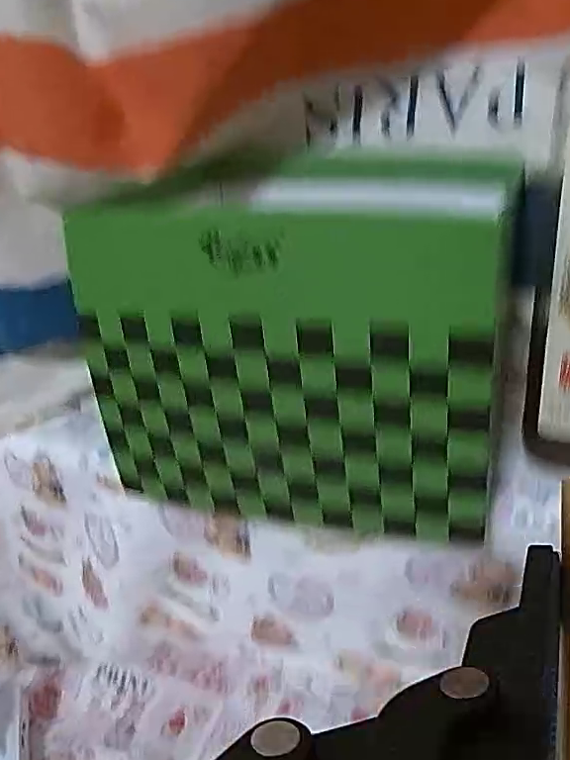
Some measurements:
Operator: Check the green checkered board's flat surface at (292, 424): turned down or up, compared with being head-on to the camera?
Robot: Down
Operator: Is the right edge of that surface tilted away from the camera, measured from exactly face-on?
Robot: No
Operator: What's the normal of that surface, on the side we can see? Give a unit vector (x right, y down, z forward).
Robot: [-0.38, 0.48, -0.79]
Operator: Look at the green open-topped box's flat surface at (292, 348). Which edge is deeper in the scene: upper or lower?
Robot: The lower edge
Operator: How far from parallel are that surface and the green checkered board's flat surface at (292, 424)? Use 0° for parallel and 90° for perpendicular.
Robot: 0 degrees
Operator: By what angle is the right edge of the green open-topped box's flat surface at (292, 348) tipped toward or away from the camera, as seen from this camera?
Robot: Toward the camera by 24 degrees
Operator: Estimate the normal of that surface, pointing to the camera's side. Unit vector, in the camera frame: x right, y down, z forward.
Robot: [-0.38, 0.47, -0.80]
